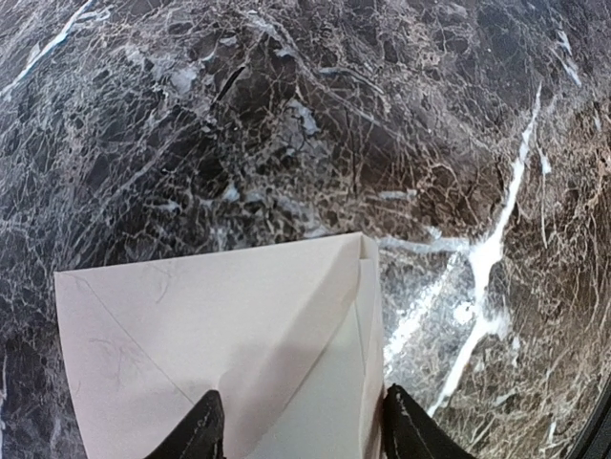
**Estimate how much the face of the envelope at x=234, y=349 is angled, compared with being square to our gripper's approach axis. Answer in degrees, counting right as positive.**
5

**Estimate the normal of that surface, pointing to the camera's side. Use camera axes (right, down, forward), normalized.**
(0.08, -0.17, -0.98)

